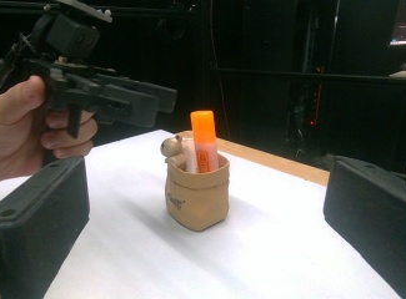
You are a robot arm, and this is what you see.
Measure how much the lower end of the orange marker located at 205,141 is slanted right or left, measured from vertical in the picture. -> 7 degrees right
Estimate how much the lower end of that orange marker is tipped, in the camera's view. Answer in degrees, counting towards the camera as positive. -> -11
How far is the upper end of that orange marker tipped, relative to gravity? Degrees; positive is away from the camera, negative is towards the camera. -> 9
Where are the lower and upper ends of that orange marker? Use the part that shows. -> 209,172 and 201,110
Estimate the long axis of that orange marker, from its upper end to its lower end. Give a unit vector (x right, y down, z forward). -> (0.12, 0.97, 0.22)
